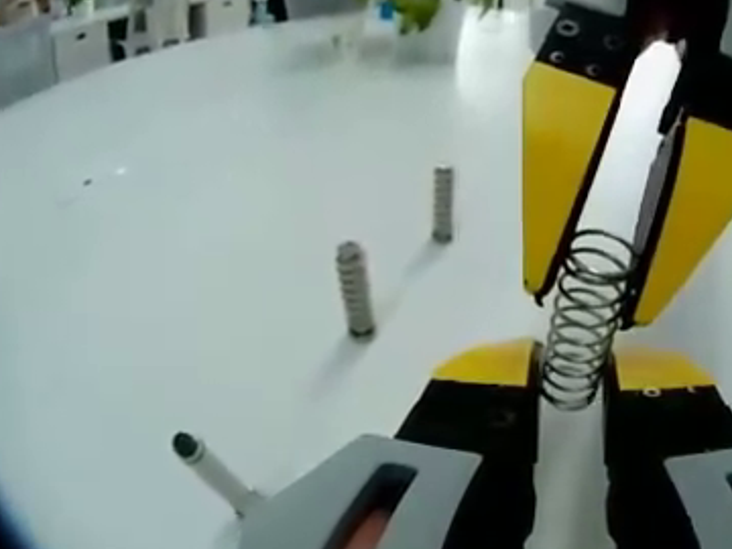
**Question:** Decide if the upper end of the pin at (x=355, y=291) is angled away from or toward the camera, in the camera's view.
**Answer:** Toward the camera

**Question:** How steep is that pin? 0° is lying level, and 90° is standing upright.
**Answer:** 88°

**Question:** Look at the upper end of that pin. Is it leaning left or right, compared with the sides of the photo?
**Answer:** Left

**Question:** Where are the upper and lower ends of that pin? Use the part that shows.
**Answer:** (x=348, y=242) and (x=364, y=339)

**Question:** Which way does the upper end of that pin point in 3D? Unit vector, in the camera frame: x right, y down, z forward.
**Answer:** (-0.07, -0.76, -0.65)

